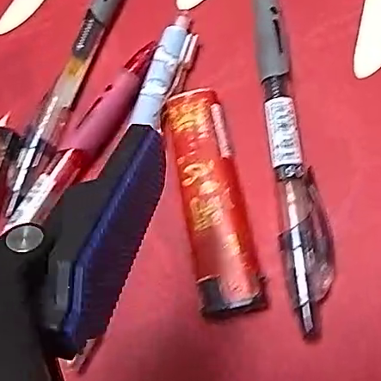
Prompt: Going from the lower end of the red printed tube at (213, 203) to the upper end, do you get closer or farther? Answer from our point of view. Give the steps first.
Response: Ends: upper (191, 90); lower (239, 314)
Axis, lower to upper (right, down, forward): (-0.15, -0.90, 0.40)
Result: farther

